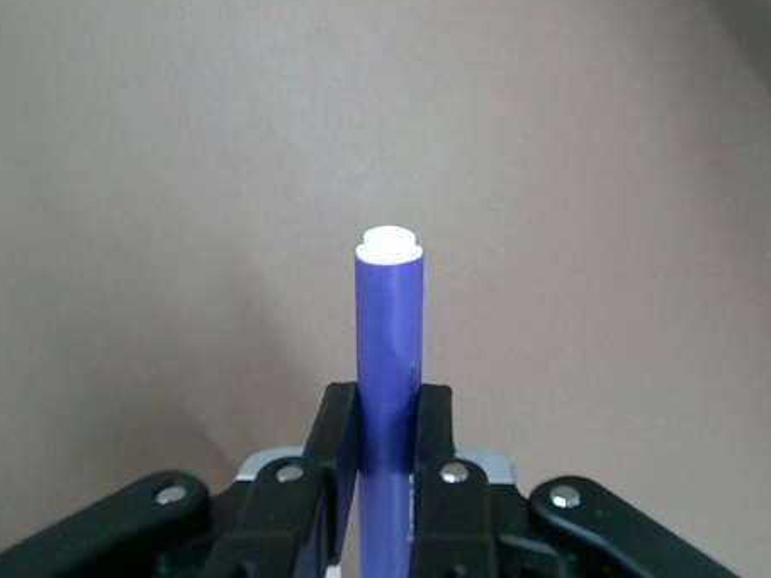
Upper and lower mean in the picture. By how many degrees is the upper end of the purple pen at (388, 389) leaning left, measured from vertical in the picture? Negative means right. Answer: -1
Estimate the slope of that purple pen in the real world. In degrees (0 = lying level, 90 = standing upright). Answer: 14 degrees
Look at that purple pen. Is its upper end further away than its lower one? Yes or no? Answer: no
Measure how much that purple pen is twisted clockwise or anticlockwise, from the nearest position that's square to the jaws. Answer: clockwise by 3 degrees
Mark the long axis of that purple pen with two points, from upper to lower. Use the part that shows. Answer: (392, 226) and (384, 577)
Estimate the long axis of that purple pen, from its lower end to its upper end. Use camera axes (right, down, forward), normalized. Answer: (0.02, -0.94, -0.35)
